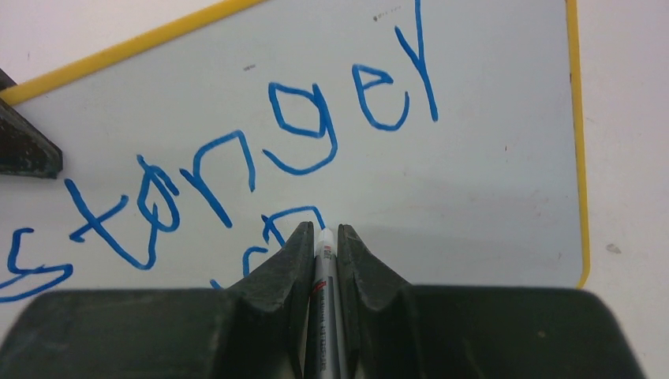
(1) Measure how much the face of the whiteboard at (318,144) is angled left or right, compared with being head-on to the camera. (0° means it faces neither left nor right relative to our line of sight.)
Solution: Right by 12 degrees.
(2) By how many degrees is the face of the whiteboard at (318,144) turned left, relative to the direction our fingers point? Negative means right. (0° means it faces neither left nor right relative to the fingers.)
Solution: -16
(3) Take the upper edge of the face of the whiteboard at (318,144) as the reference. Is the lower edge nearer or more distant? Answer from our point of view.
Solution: More distant.
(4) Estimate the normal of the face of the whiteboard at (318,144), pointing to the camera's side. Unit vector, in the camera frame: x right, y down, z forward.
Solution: x=0.26, y=0.31, z=-0.91
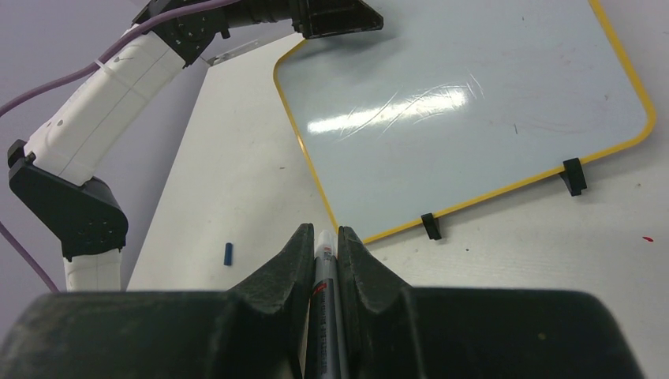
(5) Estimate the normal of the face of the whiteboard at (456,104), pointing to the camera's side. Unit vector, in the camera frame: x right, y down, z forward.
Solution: x=-0.53, y=0.13, z=-0.84
